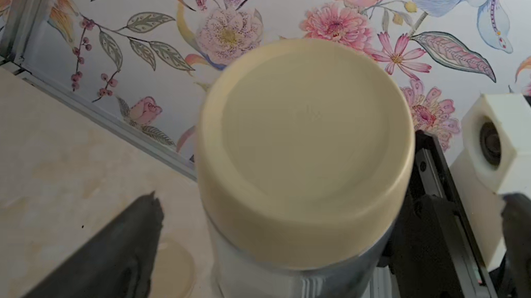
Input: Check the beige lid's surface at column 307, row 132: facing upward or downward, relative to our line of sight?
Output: Up.
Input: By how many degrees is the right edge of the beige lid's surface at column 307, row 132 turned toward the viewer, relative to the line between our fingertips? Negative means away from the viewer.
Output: -5
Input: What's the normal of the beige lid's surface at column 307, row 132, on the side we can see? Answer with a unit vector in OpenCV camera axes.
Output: (-0.07, -0.45, -0.89)
